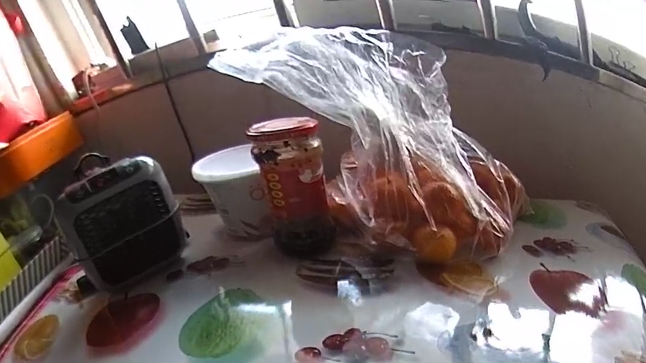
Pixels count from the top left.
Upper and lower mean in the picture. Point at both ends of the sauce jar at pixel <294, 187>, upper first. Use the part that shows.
<283, 118> and <304, 258>

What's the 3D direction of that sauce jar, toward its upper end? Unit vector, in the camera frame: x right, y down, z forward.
x=-0.07, y=-0.94, z=-0.34

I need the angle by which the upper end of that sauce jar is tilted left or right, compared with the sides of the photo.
left by 9 degrees

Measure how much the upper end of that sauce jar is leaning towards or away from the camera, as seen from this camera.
towards the camera by 21 degrees

